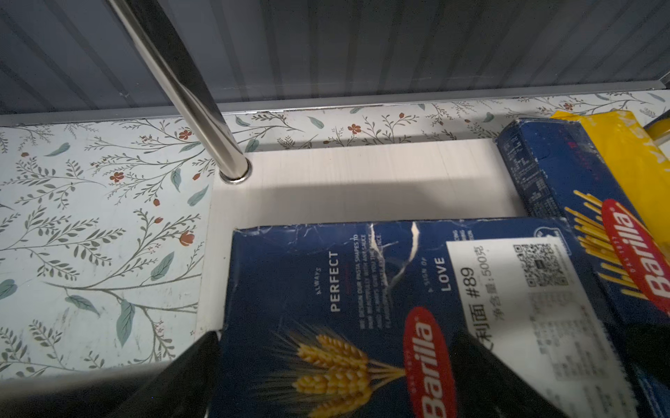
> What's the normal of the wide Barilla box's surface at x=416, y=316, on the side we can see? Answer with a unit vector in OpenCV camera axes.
(-0.01, -0.42, -0.91)
